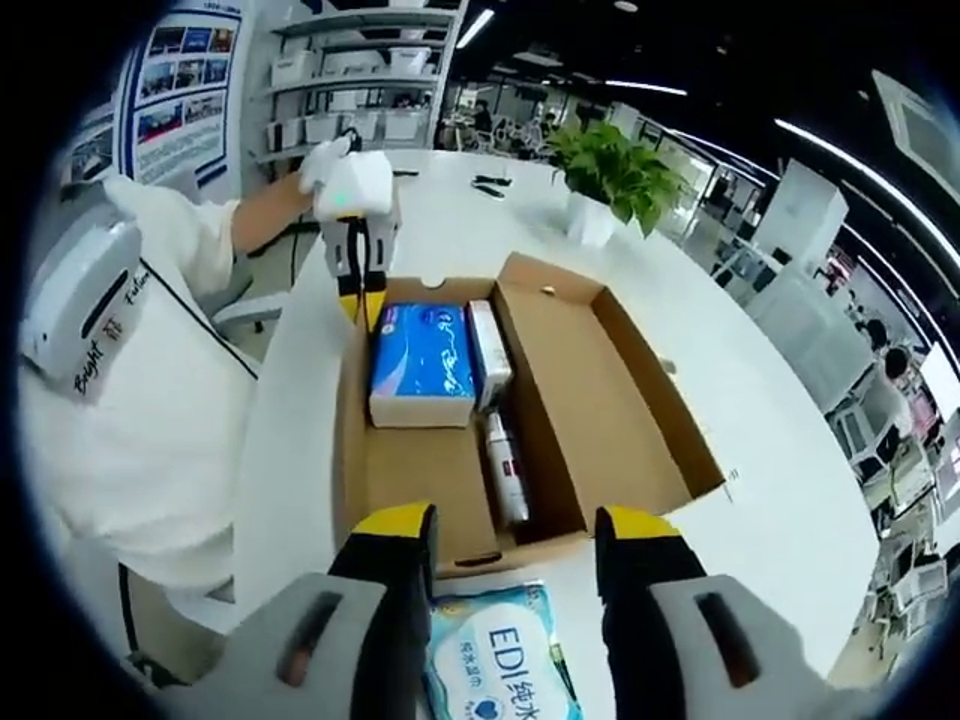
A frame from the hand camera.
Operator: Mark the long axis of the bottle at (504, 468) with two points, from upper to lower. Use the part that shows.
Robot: (491, 411) and (518, 524)
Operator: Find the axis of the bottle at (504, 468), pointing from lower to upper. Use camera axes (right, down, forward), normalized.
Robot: x=-0.15, y=-0.72, z=0.68
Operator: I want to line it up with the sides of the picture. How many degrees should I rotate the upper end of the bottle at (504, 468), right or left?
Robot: turn it 13 deg right
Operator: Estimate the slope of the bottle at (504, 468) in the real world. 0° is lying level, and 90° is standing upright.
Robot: 1 deg
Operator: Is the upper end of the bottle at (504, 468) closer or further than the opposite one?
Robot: further
